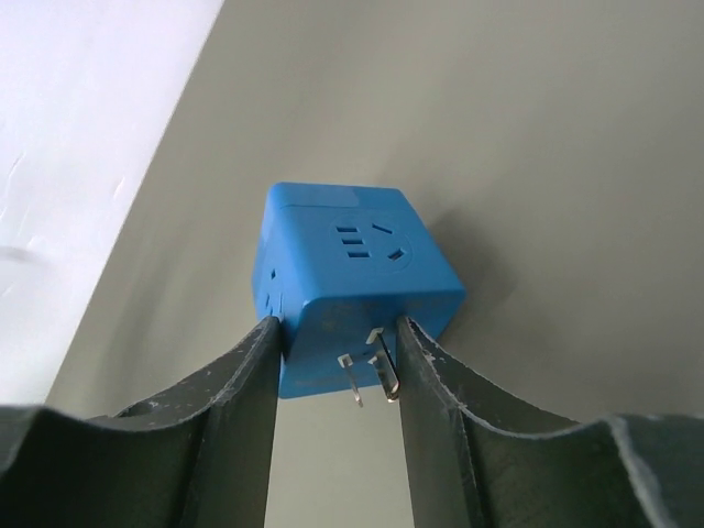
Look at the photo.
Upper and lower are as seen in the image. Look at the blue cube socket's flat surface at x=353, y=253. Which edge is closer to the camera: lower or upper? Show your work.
Normal (right, down, forward): x=0.24, y=-0.72, z=-0.65
Result: lower
